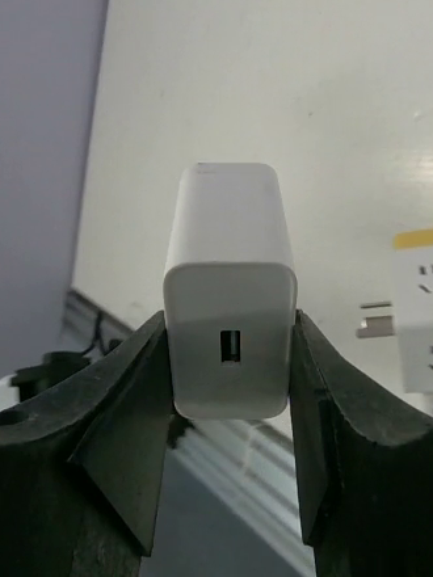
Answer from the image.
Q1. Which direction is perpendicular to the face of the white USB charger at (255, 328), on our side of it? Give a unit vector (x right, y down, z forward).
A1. [-0.03, 0.54, -0.84]

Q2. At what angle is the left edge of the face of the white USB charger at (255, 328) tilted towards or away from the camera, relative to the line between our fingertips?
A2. 2° towards the camera

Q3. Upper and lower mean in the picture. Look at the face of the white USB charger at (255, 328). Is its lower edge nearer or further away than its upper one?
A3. Further away

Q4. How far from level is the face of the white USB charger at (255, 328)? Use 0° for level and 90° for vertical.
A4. 60°

